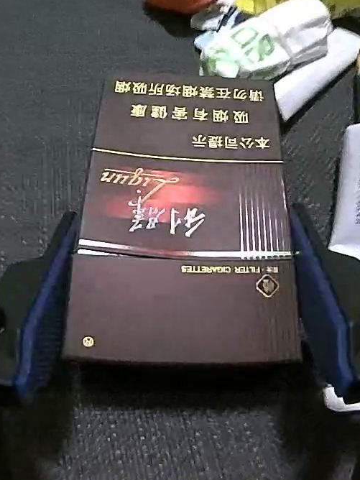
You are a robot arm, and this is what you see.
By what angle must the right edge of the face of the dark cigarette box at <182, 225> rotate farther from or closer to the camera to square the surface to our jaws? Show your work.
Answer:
Normal (right, down, forward): (0.07, -0.36, -0.93)
Line between the fingertips: (1.00, 0.00, 0.01)
Result: Turn it closer to the camera by 3°.
